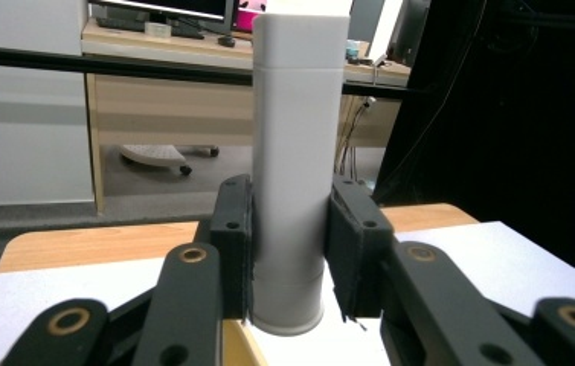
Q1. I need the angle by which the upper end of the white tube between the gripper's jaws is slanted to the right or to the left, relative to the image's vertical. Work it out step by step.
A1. Ends: upper (303, 14); lower (279, 334)
Result: 4° right

